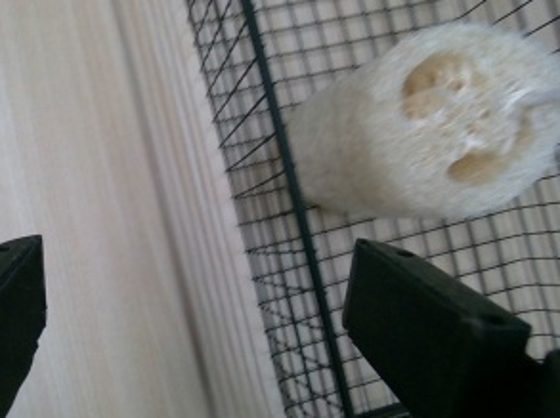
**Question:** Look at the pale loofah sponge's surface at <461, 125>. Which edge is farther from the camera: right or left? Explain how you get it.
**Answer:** Normal (right, down, forward): (0.19, 0.04, -0.98)
Result: the right edge

